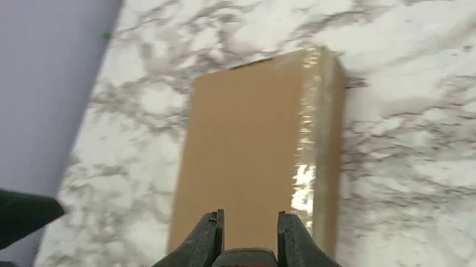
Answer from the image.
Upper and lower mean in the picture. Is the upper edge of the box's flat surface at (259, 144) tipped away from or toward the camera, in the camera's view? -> Away from the camera
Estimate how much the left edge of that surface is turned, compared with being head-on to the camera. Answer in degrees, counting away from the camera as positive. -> 37
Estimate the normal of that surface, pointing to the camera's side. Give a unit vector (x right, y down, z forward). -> (-0.61, -0.33, -0.72)
